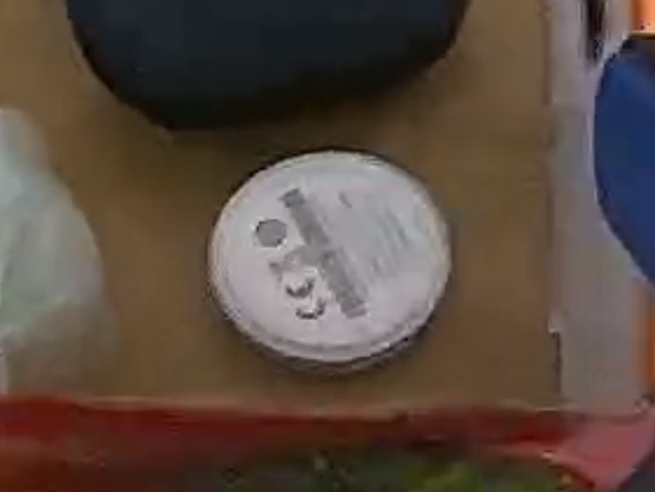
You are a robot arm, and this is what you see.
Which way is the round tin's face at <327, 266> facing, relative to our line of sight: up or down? up
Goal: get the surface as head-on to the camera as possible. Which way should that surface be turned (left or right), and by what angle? turn it left by 1 degree
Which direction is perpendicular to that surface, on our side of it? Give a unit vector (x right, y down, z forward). [0.02, -0.41, -0.91]
